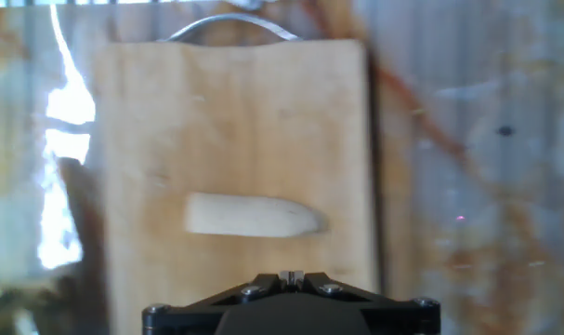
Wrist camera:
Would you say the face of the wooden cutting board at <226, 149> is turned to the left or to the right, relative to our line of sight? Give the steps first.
Normal (right, down, forward): (-0.08, 0.03, -1.00)
Result: Left.
